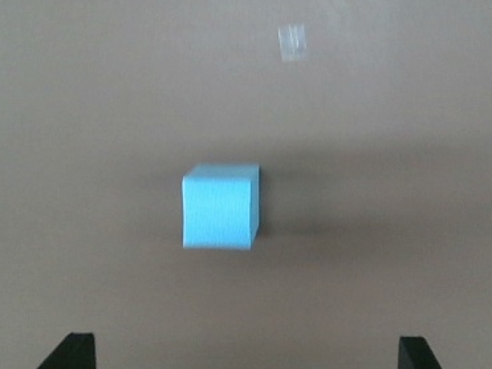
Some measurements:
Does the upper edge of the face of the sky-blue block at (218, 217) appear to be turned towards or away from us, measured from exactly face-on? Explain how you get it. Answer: Normal (right, down, forward): [-0.16, 0.26, -0.95]
Result: towards us
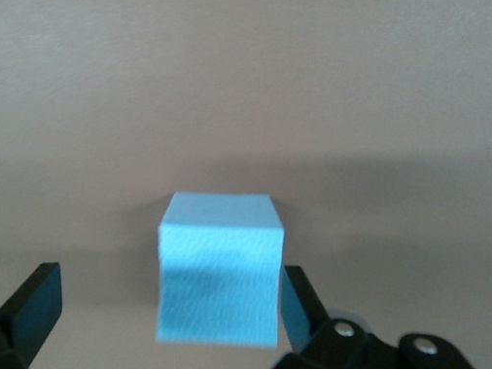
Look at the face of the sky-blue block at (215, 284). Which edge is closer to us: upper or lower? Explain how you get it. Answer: Normal (right, down, forward): [0.07, 0.19, -0.98]
Result: the upper edge
